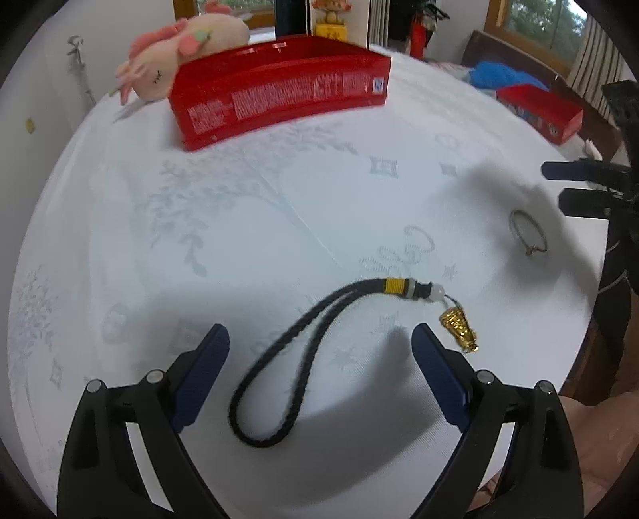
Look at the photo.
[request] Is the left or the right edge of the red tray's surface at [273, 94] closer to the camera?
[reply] Left
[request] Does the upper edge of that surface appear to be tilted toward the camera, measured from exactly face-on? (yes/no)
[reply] Yes
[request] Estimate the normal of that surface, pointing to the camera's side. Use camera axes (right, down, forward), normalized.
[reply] [0.41, 0.78, -0.48]
